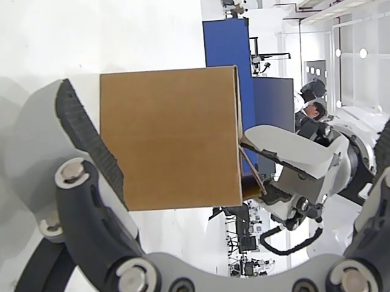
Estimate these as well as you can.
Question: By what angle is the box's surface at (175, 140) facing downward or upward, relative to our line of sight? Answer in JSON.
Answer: {"direction": "down", "degrees": 3}

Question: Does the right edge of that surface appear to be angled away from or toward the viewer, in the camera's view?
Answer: Toward

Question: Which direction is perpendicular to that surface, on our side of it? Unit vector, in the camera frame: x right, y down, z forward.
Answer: (-0.16, 0.07, -0.99)

